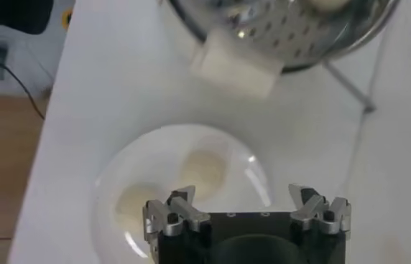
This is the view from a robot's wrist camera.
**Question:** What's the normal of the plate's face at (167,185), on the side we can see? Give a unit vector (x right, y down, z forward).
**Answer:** [0.13, 0.07, -0.99]

